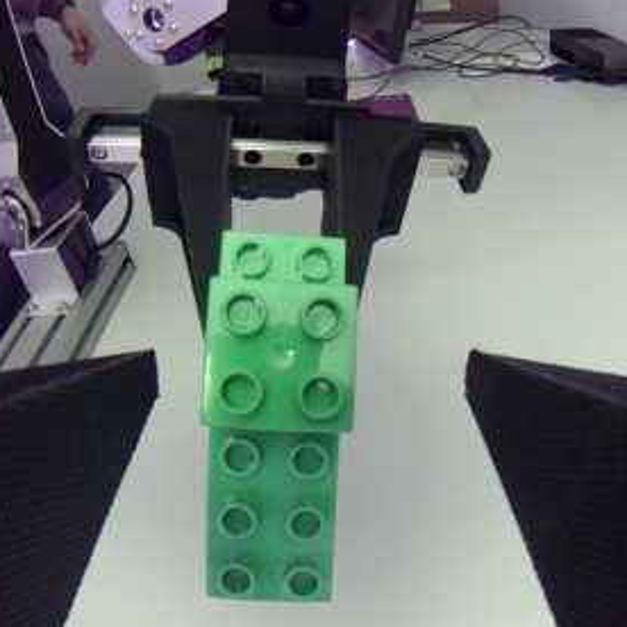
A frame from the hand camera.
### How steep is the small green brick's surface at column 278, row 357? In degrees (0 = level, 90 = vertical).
43 deg.

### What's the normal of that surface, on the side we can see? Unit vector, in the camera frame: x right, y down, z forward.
x=0.03, y=-0.13, z=-0.99

